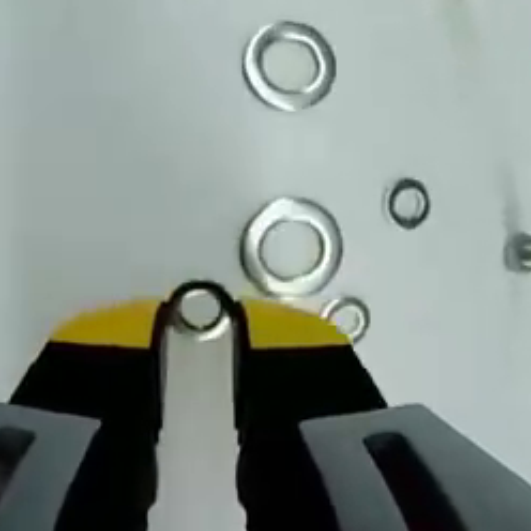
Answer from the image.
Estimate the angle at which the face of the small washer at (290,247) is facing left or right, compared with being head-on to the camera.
Right by 10 degrees
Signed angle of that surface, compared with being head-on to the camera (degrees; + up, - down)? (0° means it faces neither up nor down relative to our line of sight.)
-1
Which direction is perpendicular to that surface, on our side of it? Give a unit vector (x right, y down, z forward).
[0.13, 0.06, -0.99]
